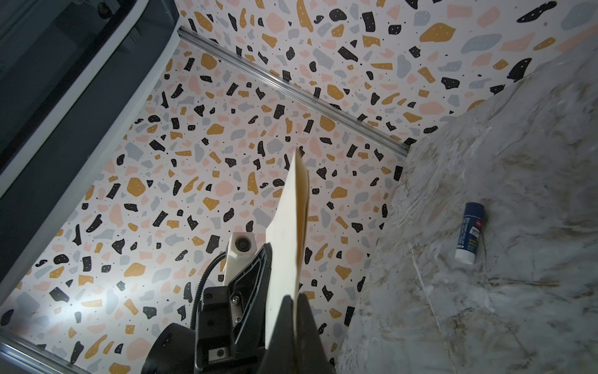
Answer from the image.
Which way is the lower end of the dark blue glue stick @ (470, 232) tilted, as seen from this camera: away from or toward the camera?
Toward.
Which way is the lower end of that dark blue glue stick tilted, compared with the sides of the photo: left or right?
Left.
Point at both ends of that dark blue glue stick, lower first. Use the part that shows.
(464, 263) and (476, 202)
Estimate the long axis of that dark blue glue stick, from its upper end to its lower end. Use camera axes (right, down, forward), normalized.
(-0.42, 0.87, -0.27)
